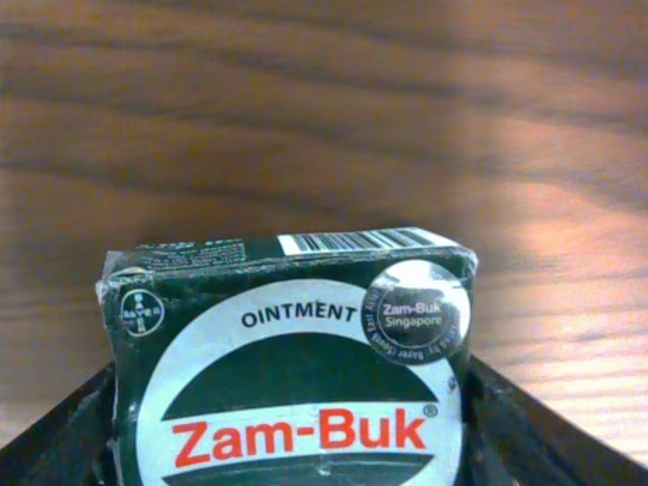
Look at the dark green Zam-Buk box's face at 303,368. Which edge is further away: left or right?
the right edge

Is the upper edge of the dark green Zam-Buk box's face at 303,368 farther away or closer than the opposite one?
closer

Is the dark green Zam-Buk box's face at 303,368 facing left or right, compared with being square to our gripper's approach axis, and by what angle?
5 degrees right

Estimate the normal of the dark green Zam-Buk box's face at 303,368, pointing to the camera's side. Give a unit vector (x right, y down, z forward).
x=0.18, y=0.11, z=-0.98

